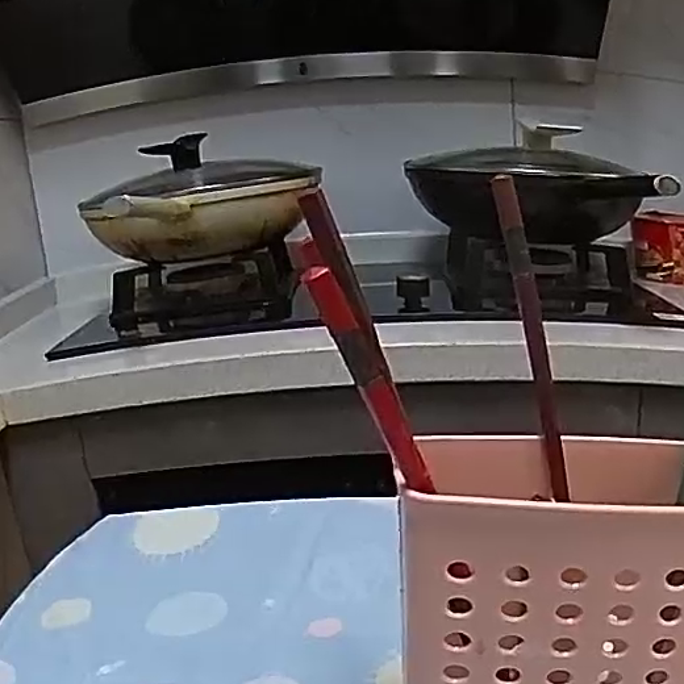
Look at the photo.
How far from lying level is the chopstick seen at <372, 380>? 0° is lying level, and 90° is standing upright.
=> 67 degrees
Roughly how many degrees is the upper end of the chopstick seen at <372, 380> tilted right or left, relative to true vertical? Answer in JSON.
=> {"direction": "left", "degrees": 20}
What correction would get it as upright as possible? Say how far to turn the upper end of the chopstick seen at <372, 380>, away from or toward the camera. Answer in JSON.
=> {"turn": "away", "degrees": 12}
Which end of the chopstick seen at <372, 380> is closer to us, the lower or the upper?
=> Upper
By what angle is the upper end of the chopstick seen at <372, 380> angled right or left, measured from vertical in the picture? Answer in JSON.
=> {"direction": "left", "degrees": 25}
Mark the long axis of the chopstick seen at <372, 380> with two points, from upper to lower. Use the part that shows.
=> <316, 265> and <425, 497>
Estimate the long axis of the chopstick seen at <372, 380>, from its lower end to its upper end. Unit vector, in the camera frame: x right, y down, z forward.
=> x=-0.39, y=-0.83, z=-0.39
